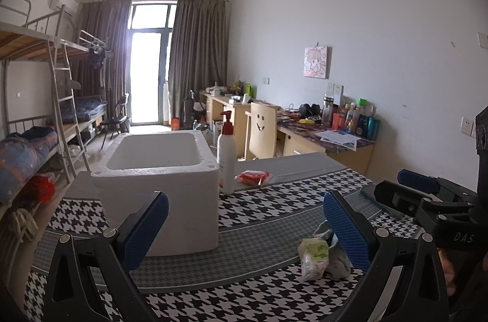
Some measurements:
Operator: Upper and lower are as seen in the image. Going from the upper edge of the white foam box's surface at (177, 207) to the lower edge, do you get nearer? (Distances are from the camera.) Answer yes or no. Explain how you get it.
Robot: Normal (right, down, forward): x=0.36, y=0.42, z=-0.83
Result: no
